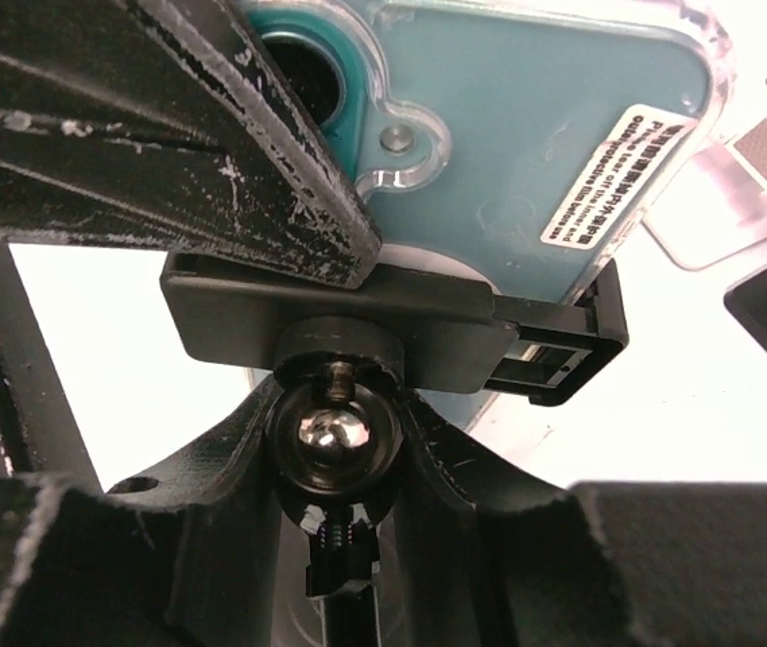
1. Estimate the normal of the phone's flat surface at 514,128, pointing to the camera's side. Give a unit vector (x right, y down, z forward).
x=-0.11, y=0.84, z=-0.53
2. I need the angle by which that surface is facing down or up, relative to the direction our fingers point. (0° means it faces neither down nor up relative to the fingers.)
8 degrees down
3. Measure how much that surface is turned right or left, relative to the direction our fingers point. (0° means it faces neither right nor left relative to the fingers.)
9 degrees left
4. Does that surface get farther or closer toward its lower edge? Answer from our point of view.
farther
